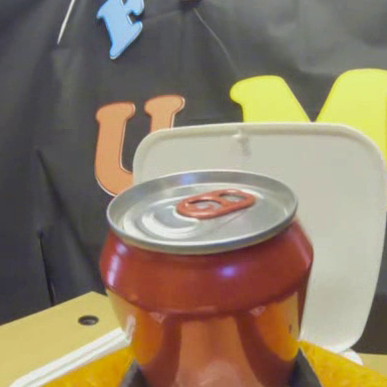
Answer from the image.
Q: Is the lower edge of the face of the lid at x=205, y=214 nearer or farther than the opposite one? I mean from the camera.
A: nearer
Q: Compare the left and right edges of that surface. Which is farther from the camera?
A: left
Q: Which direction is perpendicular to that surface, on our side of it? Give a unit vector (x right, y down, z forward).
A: [-0.09, -0.89, -0.44]
